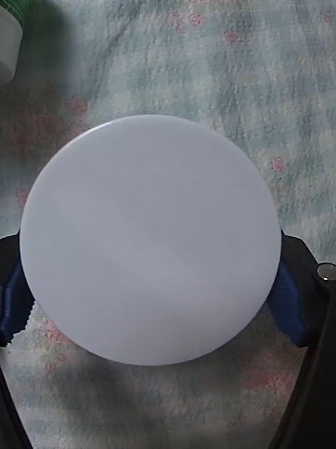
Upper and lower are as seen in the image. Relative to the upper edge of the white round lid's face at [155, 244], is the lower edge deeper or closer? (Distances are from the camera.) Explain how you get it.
Normal (right, down, forward): [0.07, 0.08, -0.99]
Result: Deeper.
